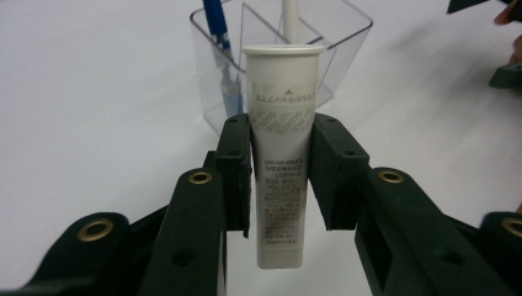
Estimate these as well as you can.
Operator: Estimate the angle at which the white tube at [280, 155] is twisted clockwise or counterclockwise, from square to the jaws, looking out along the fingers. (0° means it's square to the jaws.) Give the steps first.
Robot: Ends: lower [281, 269]; upper [279, 44]
Axis, upper to lower (right, down, forward): x=0.04, y=0.94, z=0.34
Fingers: x=0.00, y=-0.30, z=0.95
Result: Counterclockwise by 2 deg.
